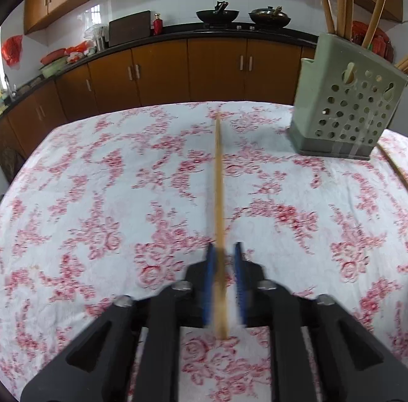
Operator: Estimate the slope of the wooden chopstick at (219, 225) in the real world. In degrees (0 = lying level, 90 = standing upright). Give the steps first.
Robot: Ends: lower (221, 339); upper (218, 111)
Axis, upper to lower (right, down, forward): x=-0.04, y=0.78, z=-0.63
Up: x=-0.06, y=-0.62, z=-0.78
Result: 0 deg
